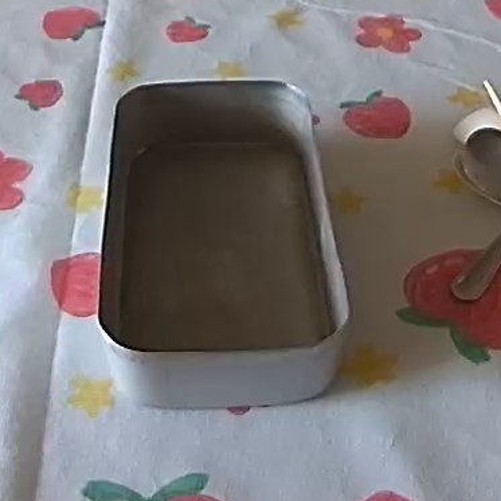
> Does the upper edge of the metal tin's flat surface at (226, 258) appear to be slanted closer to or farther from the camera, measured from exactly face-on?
farther
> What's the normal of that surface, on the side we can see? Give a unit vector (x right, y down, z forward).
(0.01, -0.64, -0.76)
